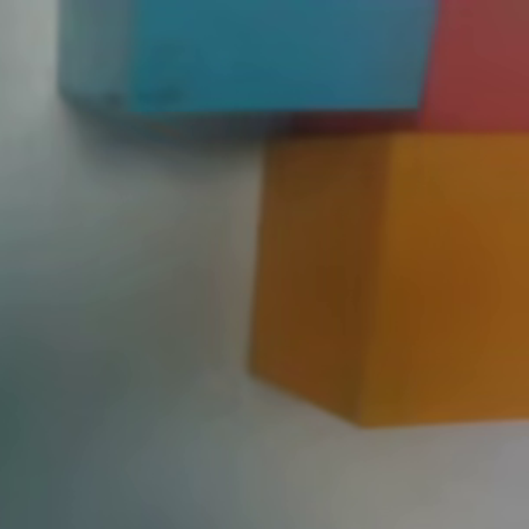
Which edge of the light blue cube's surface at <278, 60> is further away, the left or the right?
The right edge.
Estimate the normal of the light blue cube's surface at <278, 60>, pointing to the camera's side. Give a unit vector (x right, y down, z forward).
[0.42, 0.18, -0.89]
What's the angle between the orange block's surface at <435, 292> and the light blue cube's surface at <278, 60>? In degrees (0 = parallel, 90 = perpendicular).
4°.
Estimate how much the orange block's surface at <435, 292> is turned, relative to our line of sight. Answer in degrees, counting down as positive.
10
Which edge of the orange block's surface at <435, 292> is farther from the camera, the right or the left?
The right edge.
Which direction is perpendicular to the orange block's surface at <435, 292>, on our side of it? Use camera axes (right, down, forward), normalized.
[0.40, 0.12, -0.91]
